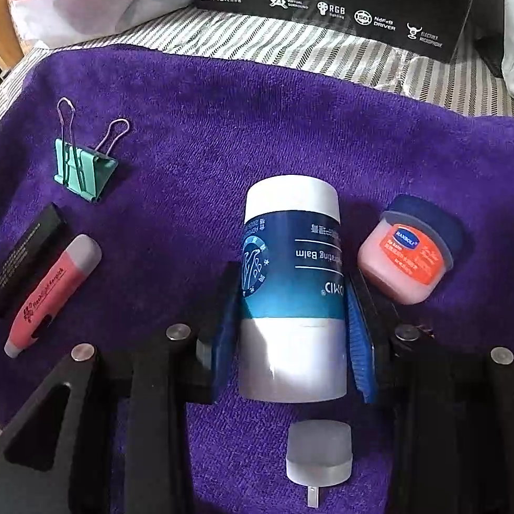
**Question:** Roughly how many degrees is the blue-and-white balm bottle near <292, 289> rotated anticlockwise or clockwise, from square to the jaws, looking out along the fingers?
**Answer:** 2° anticlockwise.

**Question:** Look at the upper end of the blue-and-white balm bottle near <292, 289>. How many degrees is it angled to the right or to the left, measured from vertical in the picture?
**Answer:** 1° to the left.

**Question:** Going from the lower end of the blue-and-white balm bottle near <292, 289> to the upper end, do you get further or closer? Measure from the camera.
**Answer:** Further.

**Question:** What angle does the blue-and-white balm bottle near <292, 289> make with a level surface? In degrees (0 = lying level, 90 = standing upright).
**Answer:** 1°.

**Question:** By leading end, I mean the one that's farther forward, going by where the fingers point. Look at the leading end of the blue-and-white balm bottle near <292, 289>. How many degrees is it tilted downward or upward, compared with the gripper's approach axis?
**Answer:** 50° upward.

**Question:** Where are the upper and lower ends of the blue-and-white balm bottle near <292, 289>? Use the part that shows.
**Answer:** <290, 175> and <295, 402>

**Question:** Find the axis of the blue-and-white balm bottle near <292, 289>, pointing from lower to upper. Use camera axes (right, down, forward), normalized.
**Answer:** [0.01, -0.97, 0.23]

